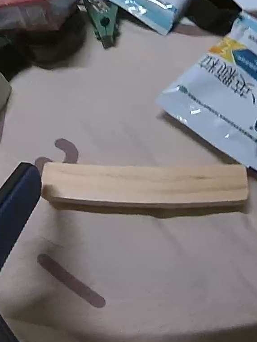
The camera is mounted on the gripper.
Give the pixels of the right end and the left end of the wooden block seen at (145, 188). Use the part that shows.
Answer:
(248, 185) and (42, 180)
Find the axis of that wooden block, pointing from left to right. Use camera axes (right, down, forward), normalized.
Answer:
[0.99, 0.03, -0.15]
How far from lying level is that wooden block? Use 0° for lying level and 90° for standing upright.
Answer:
1°
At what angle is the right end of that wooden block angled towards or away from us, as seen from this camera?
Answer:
towards us by 6°
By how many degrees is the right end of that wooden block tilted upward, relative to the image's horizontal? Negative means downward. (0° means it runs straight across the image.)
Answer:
-1
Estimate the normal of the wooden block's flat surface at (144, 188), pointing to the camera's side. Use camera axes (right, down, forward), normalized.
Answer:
[-0.13, -0.32, -0.94]
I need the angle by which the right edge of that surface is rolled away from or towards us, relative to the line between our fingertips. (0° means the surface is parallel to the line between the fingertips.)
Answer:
towards us by 4°
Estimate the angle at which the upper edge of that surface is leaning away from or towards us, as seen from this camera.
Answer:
away from us by 15°
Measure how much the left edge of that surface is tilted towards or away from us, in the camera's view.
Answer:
away from us by 5°
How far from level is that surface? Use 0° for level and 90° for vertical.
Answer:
2°
